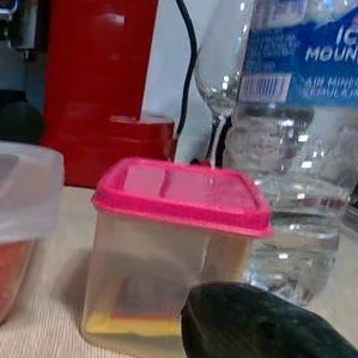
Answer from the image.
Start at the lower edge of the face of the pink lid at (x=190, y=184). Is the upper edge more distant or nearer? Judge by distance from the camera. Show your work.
Normal (right, down, forward): x=0.19, y=-0.97, z=-0.17
Result: more distant
